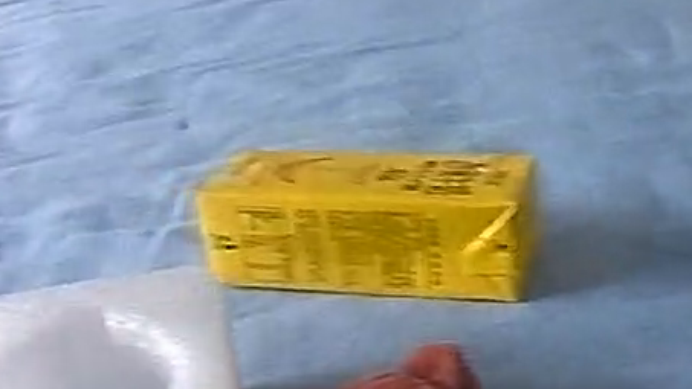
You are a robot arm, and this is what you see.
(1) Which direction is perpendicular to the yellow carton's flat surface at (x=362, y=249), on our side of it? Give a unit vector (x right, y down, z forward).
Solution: [-0.31, 0.37, -0.88]
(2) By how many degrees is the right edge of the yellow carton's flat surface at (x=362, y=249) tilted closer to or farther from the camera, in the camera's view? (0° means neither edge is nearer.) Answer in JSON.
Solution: {"direction": "closer", "degrees": 19}
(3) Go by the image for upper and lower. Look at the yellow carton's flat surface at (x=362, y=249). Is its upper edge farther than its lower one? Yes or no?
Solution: No.
